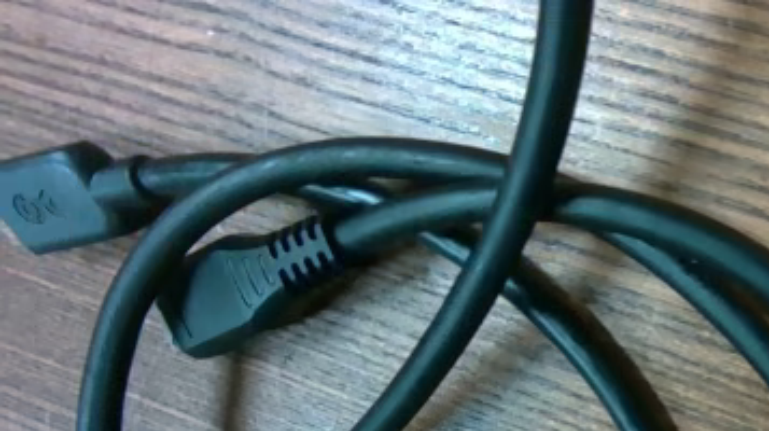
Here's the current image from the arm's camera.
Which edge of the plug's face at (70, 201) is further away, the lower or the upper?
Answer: lower
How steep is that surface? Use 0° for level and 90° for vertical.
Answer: 16°
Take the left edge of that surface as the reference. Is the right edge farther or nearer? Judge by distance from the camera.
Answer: nearer
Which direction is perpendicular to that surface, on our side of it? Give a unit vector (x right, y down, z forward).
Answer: (-0.50, 0.23, -0.83)
